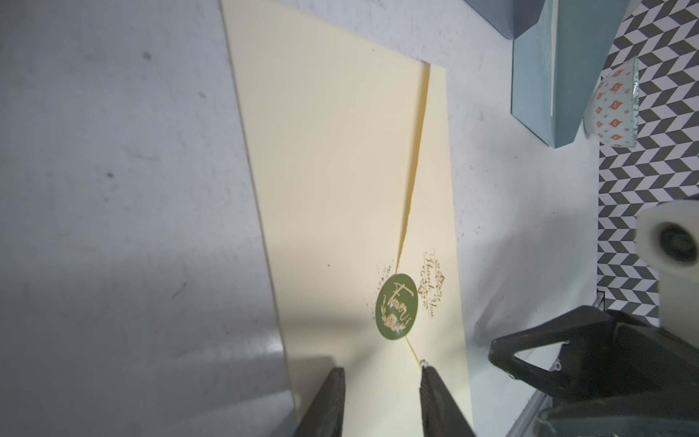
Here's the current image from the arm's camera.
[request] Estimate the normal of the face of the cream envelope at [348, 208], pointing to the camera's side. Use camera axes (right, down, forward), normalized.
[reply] [0.58, -0.02, -0.81]
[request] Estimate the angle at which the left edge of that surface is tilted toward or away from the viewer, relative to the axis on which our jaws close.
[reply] 40° toward
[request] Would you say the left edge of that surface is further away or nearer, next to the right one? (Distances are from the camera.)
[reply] Nearer
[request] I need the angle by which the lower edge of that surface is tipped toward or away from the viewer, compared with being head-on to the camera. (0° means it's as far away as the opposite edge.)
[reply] 4° toward
